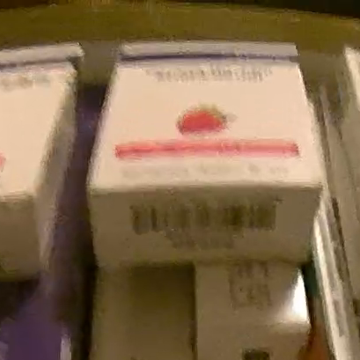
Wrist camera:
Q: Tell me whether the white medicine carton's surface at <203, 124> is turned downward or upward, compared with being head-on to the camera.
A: upward
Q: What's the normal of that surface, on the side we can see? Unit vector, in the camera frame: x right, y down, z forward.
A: [0.01, -0.79, -0.62]
